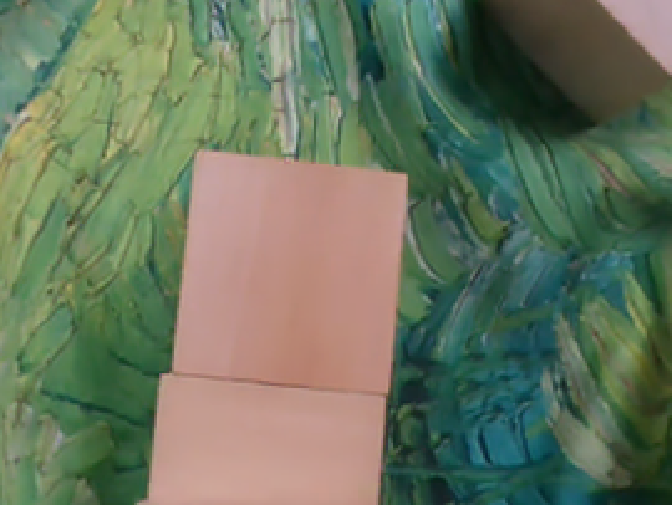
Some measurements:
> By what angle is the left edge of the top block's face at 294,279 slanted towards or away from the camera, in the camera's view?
towards the camera by 5 degrees
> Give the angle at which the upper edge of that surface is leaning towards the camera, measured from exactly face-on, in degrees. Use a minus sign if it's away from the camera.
-4
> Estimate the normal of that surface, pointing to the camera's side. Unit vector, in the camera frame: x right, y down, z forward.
(0.13, -0.10, -0.99)
